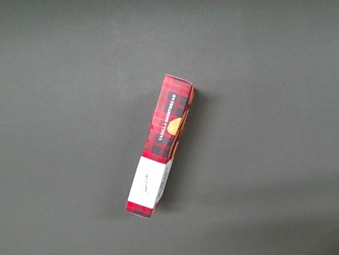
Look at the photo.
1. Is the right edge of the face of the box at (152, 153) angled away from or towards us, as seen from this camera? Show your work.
Normal (right, down, forward): [-0.11, 0.05, -0.99]
Result: Towards us
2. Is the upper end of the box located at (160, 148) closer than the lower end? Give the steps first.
Ends: upper (182, 79); lower (139, 215)
Axis, lower to upper (right, down, forward): [0.31, -0.95, -0.09]
Result: Yes
